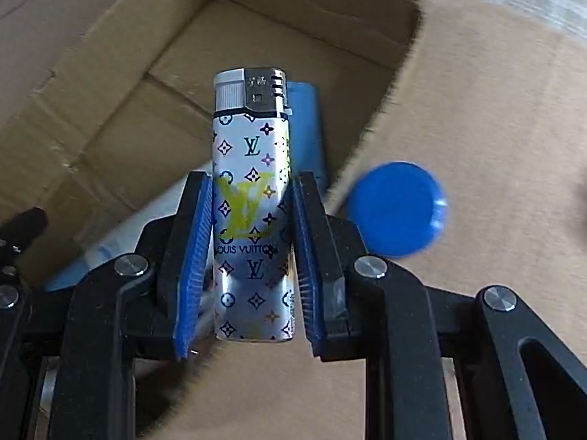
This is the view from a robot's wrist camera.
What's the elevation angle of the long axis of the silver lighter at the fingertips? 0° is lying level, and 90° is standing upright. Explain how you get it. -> Ends: upper <251, 68>; lower <252, 341>
Axis, lower to upper (right, down, forward): (-0.01, -1.00, -0.05)
Up: (-0.14, -0.23, -0.96)
Result: 16°.
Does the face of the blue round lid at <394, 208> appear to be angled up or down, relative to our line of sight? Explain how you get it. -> Normal (right, down, forward): (-0.09, -0.19, -0.98)
Result: Up.
